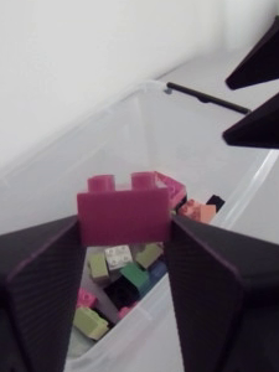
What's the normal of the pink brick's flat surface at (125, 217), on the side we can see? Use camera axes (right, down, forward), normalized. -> x=0.07, y=0.11, z=-0.99
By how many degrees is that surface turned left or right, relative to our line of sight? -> Right by 1°.
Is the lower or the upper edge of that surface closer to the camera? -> Upper.
